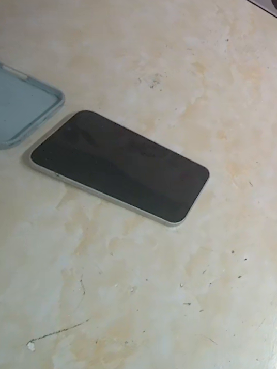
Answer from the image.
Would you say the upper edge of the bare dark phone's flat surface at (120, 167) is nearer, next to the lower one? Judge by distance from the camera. no
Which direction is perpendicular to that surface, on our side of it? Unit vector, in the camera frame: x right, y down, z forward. x=0.14, y=-0.47, z=-0.87
